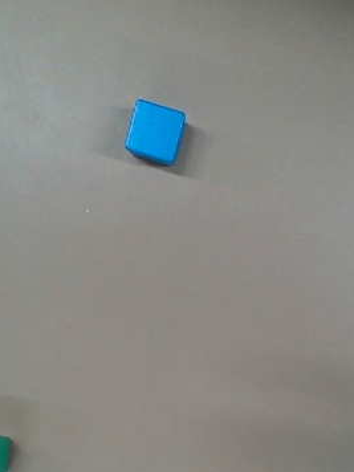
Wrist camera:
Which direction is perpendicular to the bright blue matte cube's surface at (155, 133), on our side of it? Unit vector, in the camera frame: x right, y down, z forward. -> [0.02, 0.05, -1.00]
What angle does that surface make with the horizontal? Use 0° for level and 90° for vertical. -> 2°
